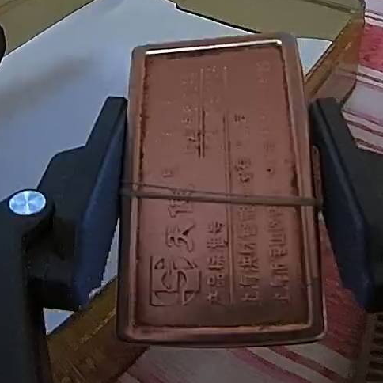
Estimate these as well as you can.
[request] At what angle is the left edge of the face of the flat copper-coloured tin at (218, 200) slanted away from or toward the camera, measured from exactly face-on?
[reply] Away by 6 degrees.
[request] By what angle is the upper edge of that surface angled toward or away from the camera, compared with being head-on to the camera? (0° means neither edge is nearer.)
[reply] Away by 17 degrees.
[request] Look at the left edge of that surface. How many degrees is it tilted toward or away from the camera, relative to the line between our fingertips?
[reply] Away by 6 degrees.
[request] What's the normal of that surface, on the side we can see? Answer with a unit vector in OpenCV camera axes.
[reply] x=-0.15, y=-0.31, z=-0.94
